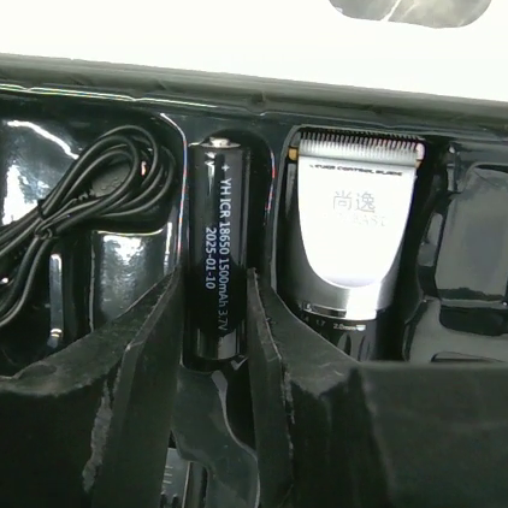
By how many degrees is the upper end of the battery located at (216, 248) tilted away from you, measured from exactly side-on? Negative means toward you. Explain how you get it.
Ends: upper (218, 138); lower (214, 361)
Axis, lower to upper (right, down, forward): [0.04, -0.95, -0.32]
Result: -19
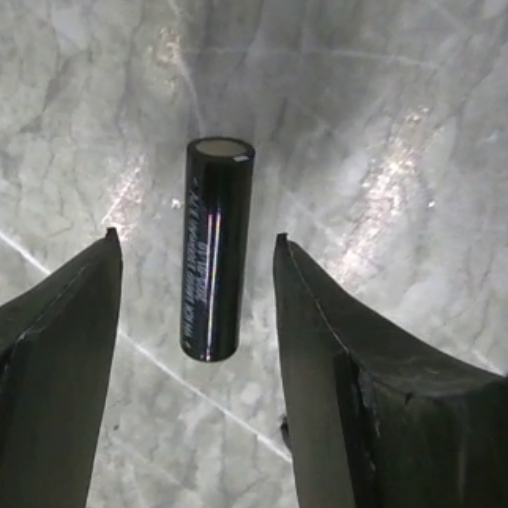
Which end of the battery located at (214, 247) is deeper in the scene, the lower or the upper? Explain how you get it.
Ends: lower (209, 362); upper (220, 137)
Axis, upper to lower (right, down, forward): [-0.07, 0.86, 0.50]
Result: lower
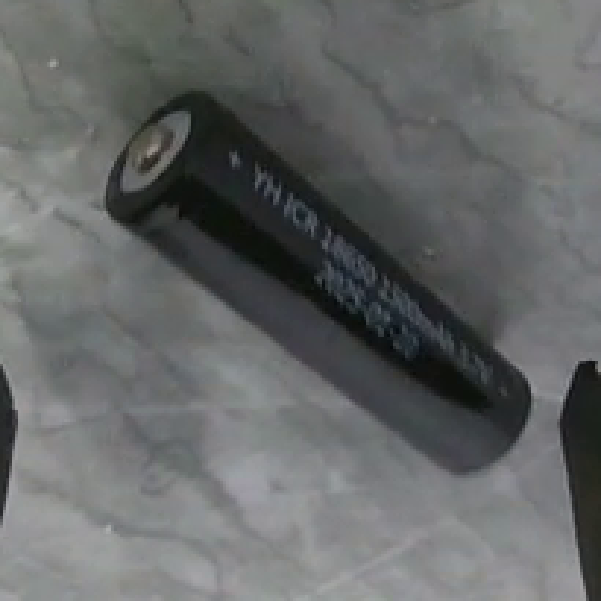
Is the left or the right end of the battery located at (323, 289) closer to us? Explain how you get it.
Ends: right (511, 446); left (137, 132)
Axis, left to right (right, down, forward): [0.67, 0.54, 0.51]
Result: left
